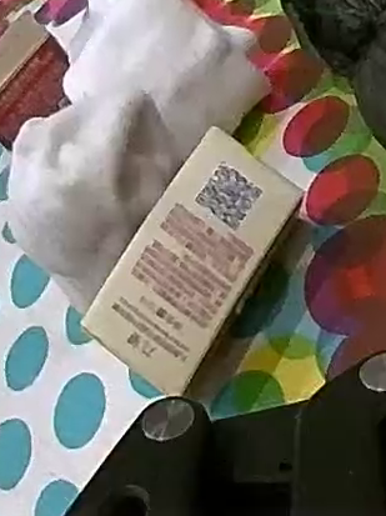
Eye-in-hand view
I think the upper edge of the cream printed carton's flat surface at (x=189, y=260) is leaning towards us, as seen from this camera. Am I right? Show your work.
Normal (right, down, forward): [-0.11, -0.19, -0.98]
Result: Nope
